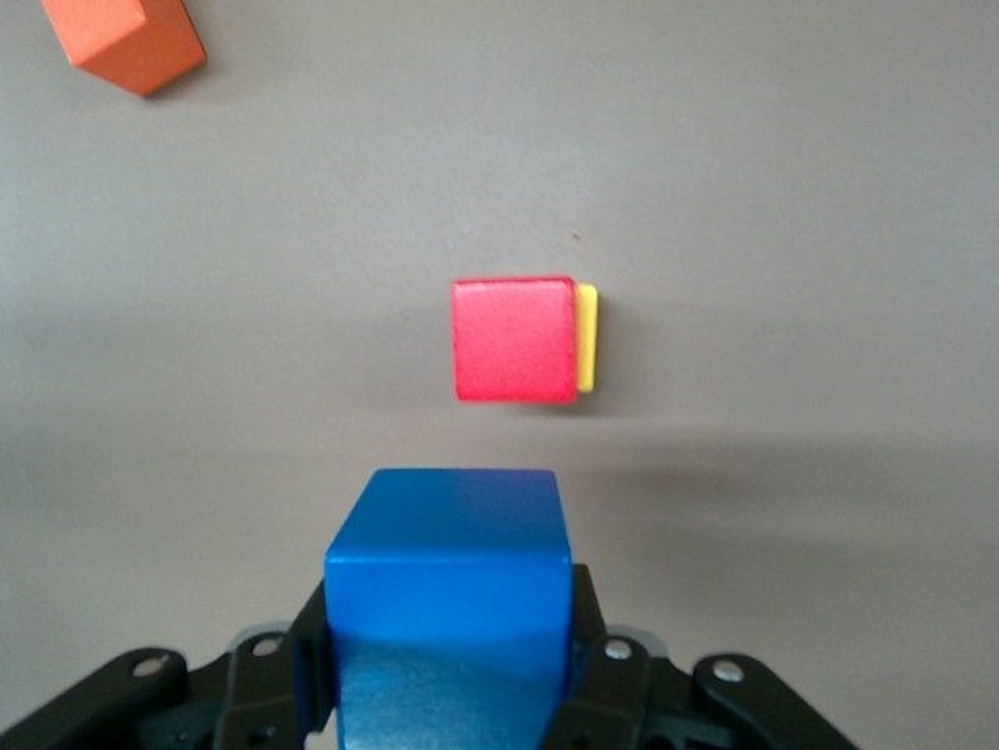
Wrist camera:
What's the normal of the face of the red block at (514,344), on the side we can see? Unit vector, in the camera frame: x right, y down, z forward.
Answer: (-0.19, 0.22, -0.96)
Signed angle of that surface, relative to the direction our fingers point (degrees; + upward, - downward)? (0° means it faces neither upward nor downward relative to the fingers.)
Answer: -6
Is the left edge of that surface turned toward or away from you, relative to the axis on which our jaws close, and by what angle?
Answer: Away by 11 degrees
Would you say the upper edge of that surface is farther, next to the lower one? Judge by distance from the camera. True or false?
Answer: False
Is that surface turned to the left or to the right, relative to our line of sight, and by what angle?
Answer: Left by 10 degrees
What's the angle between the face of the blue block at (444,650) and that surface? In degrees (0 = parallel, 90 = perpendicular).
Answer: 12 degrees
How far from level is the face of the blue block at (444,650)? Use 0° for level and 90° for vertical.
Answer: 8 degrees
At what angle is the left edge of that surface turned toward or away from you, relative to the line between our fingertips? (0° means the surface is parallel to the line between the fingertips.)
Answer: Away by 1 degree
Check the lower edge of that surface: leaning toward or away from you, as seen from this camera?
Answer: Away
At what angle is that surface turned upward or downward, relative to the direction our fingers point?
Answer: Down by 1 degree
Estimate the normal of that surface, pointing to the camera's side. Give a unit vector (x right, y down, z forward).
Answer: (-0.02, 0.13, -0.99)
